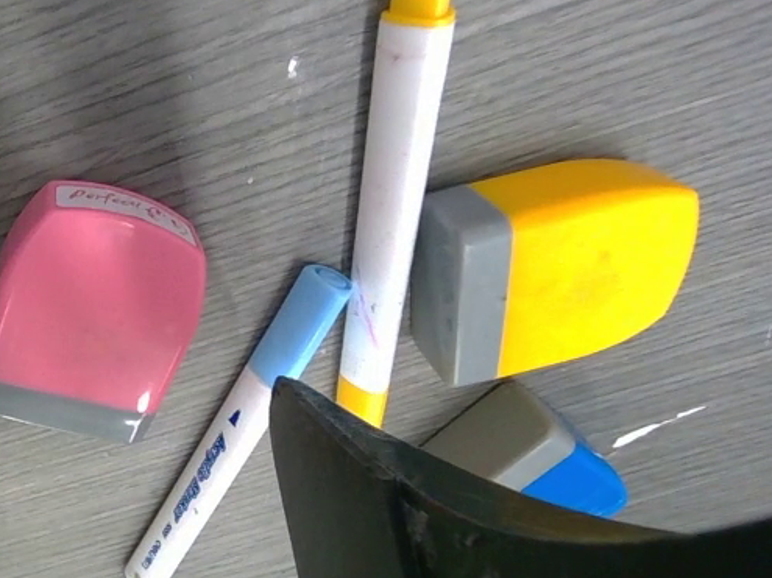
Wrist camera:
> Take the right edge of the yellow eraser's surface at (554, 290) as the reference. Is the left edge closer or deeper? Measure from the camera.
closer
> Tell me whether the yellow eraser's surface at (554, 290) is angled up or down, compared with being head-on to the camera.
down
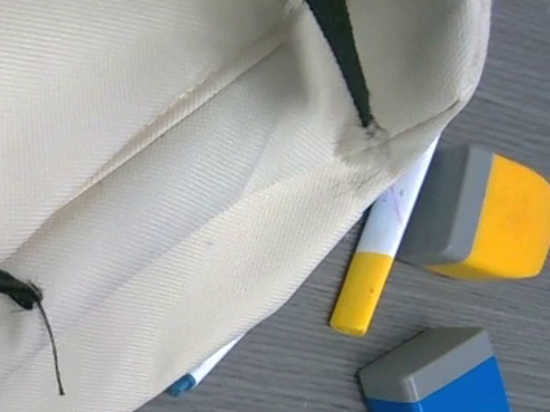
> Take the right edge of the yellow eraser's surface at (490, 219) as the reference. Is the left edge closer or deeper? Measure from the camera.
closer
